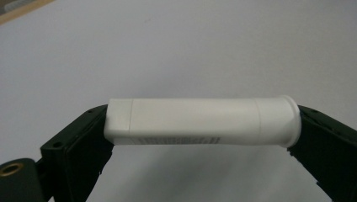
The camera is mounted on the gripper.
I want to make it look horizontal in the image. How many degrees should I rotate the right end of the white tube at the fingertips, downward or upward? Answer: turn it down by 1°
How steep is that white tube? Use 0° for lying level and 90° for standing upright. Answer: 6°
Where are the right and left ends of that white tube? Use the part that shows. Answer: 300,121 and 104,124
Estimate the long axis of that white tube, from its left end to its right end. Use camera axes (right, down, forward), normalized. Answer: [1.00, -0.01, 0.01]
